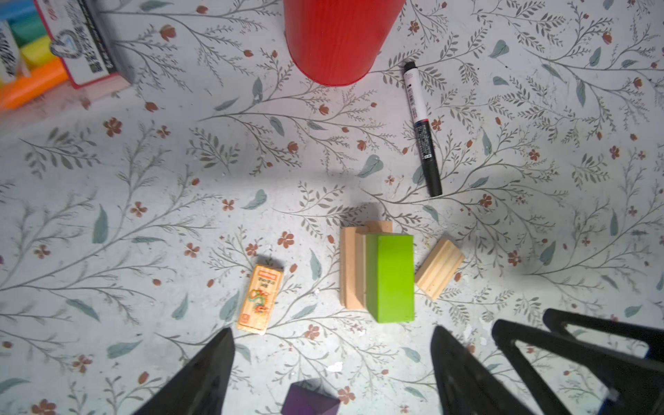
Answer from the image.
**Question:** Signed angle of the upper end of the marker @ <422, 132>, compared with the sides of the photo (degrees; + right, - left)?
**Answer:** -11

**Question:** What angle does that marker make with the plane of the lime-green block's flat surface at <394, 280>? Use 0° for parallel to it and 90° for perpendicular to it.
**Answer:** 1°

